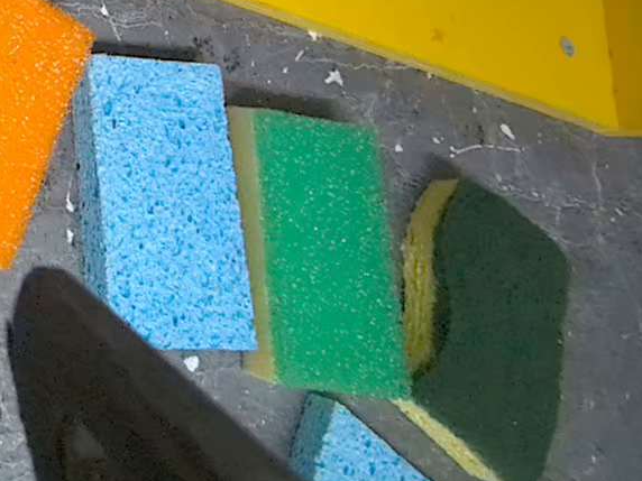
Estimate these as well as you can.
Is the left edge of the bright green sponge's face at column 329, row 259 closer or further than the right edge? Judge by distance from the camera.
Closer.
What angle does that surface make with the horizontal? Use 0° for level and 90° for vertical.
1 degree.
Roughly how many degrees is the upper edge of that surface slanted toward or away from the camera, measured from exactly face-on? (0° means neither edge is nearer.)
3 degrees toward.
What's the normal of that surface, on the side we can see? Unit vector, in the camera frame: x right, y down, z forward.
(0.74, 0.02, -0.67)
